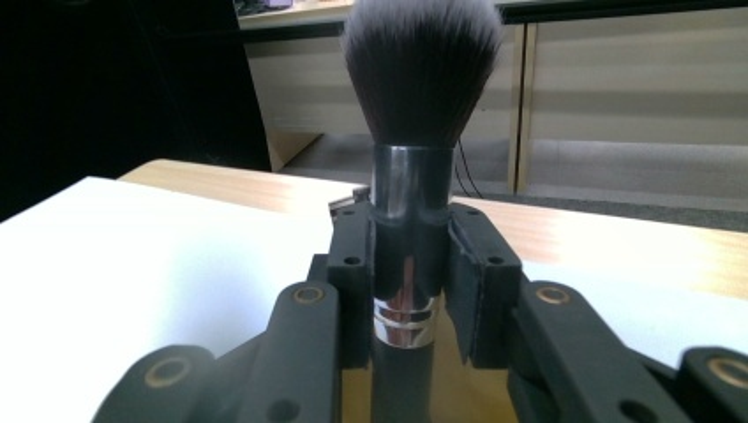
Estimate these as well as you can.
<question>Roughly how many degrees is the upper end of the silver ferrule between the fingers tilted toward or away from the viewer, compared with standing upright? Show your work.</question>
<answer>Ends: upper (411, 145); lower (408, 348)
Axis, lower to upper (right, down, forward): [-0.02, -0.95, -0.32]
Up: [-0.14, -0.82, -0.55]
Result: Away from the viewer by 15 deg</answer>
